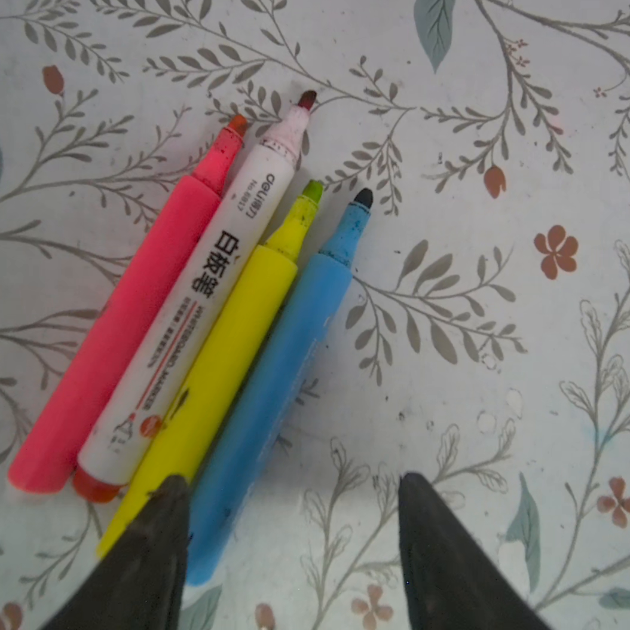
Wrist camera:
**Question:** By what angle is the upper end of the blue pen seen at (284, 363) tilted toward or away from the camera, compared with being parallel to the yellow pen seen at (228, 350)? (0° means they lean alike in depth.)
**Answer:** 0 degrees

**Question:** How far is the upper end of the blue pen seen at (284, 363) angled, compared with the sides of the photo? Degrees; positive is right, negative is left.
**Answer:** 27

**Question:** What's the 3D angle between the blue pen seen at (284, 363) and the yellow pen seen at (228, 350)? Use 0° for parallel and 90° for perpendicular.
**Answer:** 2 degrees

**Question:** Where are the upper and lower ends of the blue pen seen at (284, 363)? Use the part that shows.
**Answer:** (370, 190) and (178, 576)

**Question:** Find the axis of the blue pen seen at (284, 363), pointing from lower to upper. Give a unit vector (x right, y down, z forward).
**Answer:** x=0.47, y=-0.88, z=0.06

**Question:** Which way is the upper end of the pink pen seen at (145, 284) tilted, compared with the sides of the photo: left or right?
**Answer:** right

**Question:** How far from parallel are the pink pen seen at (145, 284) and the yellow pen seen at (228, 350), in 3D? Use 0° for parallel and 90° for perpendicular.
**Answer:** 1 degree

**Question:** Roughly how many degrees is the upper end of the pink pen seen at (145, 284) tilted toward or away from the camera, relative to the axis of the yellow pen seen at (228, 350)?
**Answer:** away by 1 degree

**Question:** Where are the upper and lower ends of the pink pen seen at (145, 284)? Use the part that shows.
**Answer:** (243, 117) and (23, 491)

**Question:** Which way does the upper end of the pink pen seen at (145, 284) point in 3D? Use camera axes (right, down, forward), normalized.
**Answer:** x=0.48, y=-0.88, z=0.08

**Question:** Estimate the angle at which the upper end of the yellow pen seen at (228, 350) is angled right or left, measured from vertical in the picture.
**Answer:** right by 29 degrees

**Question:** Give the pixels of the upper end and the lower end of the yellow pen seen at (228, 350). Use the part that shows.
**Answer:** (320, 184) and (110, 562)

